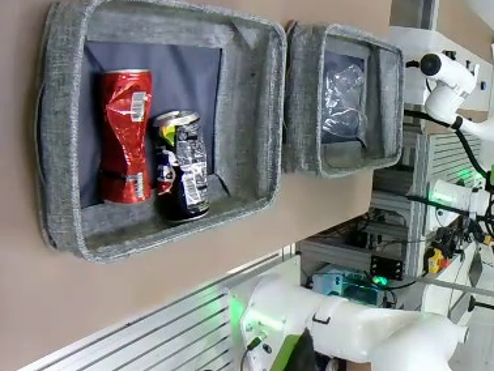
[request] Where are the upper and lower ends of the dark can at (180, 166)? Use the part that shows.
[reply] (179, 111) and (184, 221)
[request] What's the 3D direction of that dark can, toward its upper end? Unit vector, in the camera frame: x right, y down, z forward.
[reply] x=-0.03, y=-0.96, z=-0.29
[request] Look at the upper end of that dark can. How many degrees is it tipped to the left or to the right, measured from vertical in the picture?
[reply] 3 degrees to the left
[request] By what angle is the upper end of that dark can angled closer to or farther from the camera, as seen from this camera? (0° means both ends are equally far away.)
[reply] 14 degrees closer to the camera
